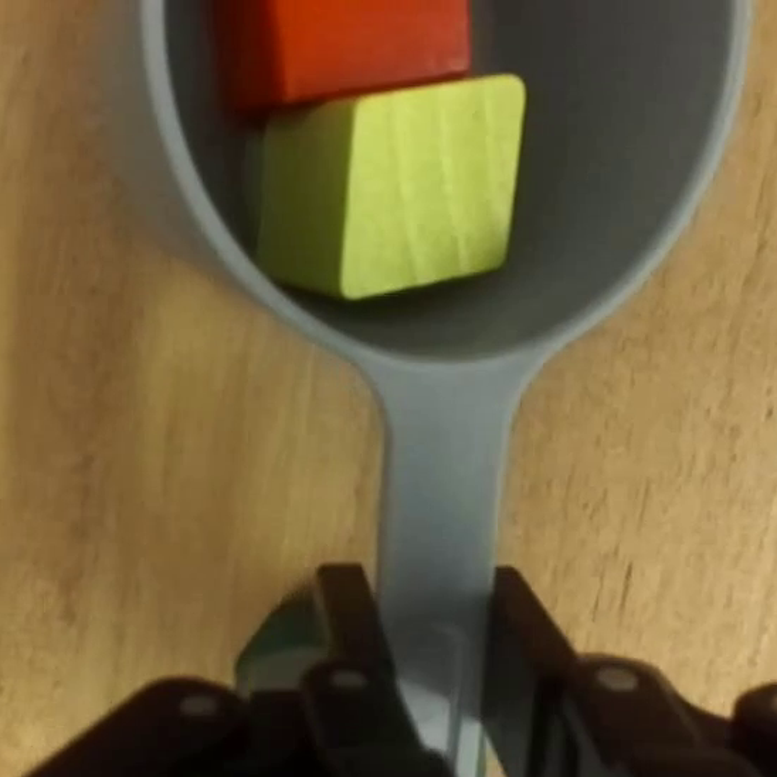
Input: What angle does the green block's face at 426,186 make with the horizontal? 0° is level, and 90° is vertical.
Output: 7 degrees.
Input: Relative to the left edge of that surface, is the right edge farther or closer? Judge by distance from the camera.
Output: Farther.
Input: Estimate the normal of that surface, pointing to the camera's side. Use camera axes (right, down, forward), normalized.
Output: (0.40, 0.21, -0.89)
